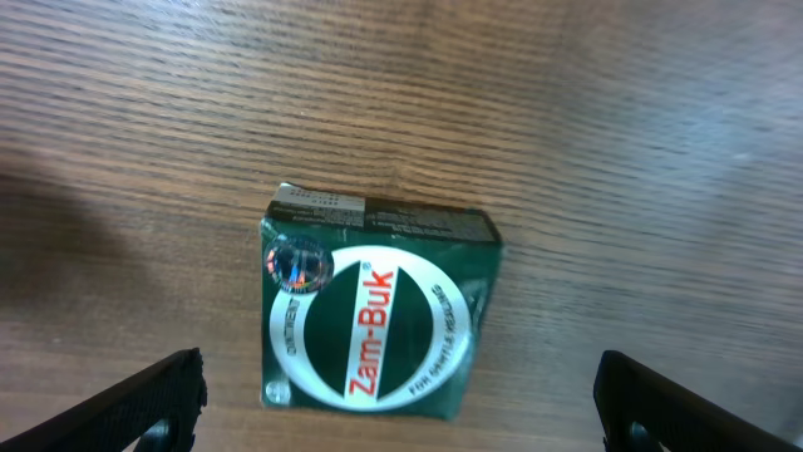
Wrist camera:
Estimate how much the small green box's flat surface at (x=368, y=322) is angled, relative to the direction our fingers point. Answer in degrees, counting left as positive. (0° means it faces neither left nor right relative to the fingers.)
-3
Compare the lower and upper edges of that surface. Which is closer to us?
upper
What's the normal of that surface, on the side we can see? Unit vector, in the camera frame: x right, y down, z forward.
x=0.05, y=0.38, z=-0.93
